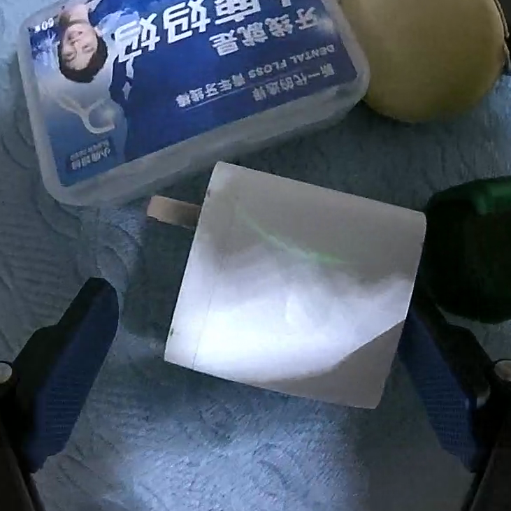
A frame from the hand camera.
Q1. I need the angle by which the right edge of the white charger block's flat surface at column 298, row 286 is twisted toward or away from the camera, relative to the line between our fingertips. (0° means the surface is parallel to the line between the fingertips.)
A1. 3° toward.

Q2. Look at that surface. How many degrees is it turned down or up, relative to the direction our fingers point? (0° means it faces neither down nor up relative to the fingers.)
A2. 24° up.

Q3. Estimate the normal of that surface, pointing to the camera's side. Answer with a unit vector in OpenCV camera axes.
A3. [-0.02, 0.04, -1.00]

